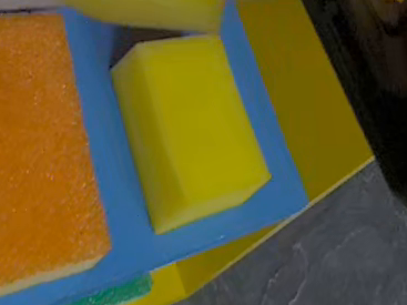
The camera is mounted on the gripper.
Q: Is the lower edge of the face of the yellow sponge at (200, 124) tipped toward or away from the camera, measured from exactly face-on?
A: Toward.
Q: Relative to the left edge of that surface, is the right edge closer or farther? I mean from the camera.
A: Farther.
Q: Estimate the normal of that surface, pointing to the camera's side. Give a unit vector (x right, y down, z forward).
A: (0.59, -0.40, -0.70)
